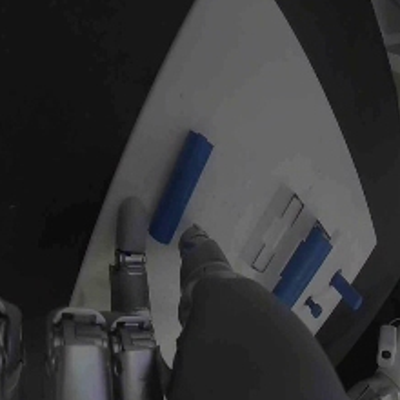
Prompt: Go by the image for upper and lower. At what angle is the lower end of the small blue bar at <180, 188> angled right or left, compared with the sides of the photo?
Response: Left by 24 degrees

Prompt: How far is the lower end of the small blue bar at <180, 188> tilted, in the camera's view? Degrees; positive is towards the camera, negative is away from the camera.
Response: -9

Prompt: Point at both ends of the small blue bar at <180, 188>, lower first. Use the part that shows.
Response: <158, 240> and <203, 136>

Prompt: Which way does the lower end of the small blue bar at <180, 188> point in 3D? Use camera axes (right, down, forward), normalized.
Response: [-0.49, 0.86, 0.15]

